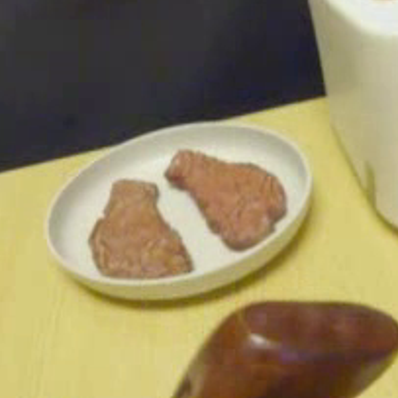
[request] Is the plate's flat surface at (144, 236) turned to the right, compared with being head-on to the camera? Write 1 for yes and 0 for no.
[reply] 0
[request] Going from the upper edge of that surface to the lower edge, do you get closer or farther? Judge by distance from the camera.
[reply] closer
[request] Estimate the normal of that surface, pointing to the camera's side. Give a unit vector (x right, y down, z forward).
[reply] (-0.26, -0.74, -0.62)
